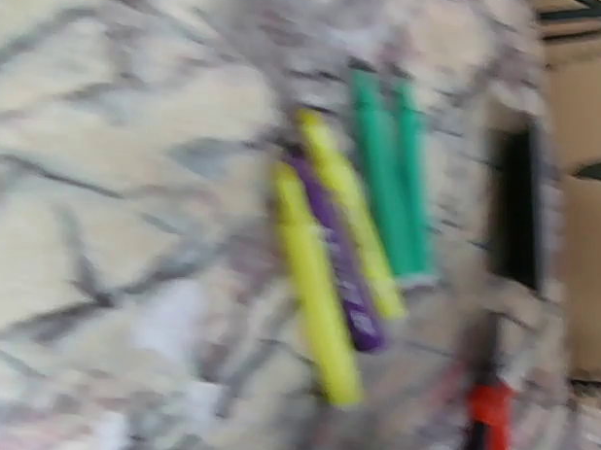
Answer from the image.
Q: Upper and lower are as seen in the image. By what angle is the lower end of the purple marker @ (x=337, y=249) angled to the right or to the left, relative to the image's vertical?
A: To the right by 21°.
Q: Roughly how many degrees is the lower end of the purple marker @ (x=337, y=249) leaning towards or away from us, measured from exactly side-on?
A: Away from us by 26°.
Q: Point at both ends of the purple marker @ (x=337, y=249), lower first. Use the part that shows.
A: (x=376, y=350) and (x=300, y=146)
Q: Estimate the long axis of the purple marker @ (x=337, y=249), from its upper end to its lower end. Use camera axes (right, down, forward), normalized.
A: x=0.34, y=0.87, z=0.37
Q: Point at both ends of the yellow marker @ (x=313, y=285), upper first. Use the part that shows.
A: (x=281, y=162) and (x=348, y=405)
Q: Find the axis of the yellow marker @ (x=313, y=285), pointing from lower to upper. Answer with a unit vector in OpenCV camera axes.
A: x=-0.24, y=-0.93, z=-0.28
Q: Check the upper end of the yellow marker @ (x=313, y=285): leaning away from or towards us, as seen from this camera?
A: Towards us.
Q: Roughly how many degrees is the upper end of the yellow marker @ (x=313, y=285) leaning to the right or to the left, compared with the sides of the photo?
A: To the left by 15°.
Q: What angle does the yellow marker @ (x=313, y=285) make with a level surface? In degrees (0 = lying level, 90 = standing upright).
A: 0°.
